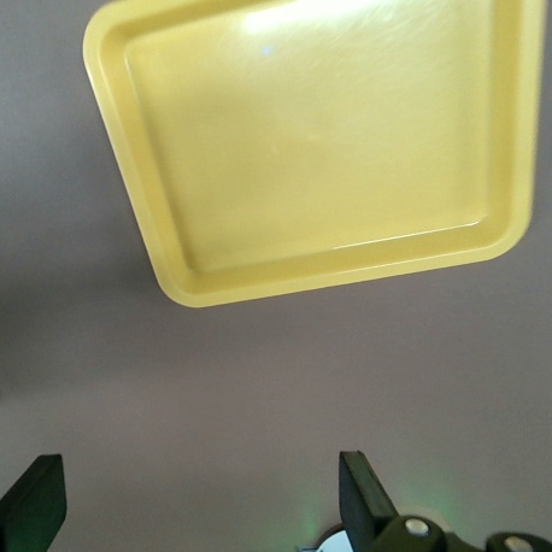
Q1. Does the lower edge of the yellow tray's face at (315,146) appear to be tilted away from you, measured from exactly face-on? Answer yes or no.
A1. Yes

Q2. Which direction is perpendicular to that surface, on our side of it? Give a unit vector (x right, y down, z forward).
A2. x=0.00, y=0.45, z=-0.90

